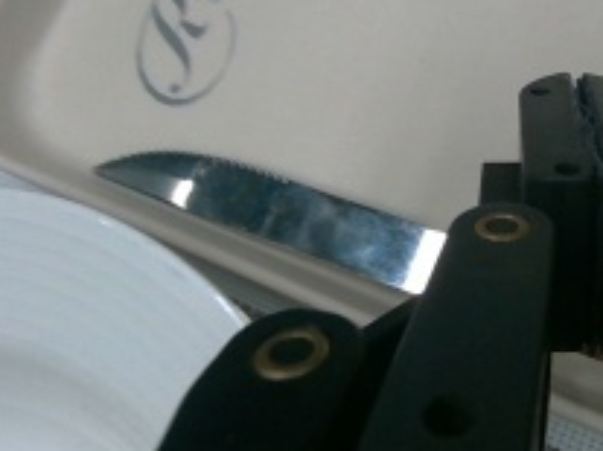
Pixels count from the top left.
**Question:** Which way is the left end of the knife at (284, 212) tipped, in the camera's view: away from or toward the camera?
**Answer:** Away from the camera

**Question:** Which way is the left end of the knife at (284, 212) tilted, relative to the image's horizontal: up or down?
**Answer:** Up

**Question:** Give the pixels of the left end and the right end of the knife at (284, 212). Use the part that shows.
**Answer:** (106, 153) and (436, 262)

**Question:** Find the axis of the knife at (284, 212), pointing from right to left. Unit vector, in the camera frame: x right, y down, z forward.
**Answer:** (-0.77, -0.28, 0.57)

